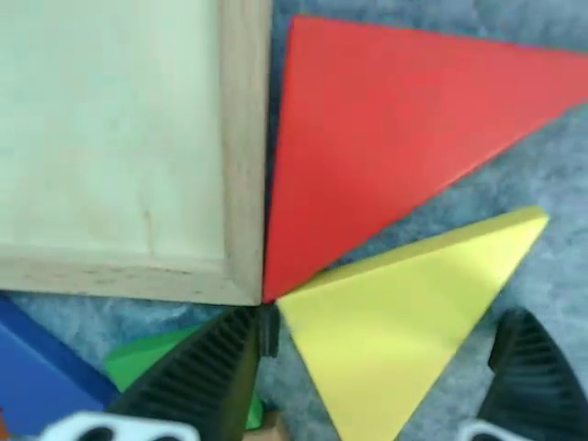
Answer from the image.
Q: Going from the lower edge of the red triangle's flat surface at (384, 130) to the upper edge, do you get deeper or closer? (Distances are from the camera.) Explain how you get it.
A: Normal (right, down, forward): [-0.09, 0.35, -0.93]
Result: Closer
